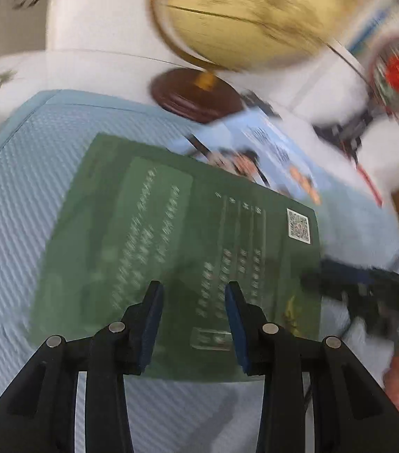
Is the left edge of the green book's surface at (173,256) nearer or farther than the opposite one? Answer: Nearer
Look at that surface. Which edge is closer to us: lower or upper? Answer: Lower
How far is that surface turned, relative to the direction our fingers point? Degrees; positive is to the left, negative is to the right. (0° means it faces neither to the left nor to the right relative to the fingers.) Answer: -23
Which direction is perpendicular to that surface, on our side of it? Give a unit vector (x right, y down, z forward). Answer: [0.36, -0.35, -0.87]
